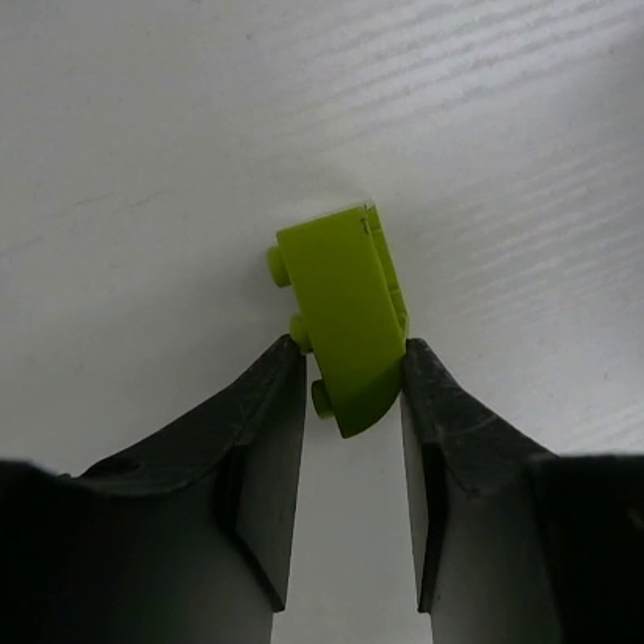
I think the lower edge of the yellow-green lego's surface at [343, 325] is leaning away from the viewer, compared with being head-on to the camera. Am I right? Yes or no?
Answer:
Yes.
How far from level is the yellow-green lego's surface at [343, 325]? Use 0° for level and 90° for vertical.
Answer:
2 deg.
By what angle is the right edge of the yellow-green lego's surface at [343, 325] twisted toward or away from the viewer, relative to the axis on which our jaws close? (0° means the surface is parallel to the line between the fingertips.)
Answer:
Toward the viewer by 3 deg.
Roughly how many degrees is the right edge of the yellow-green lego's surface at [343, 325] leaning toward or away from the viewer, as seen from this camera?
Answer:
Toward the viewer by 6 deg.
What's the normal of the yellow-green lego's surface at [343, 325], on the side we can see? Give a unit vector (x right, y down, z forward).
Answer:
[-0.14, 0.23, -0.96]
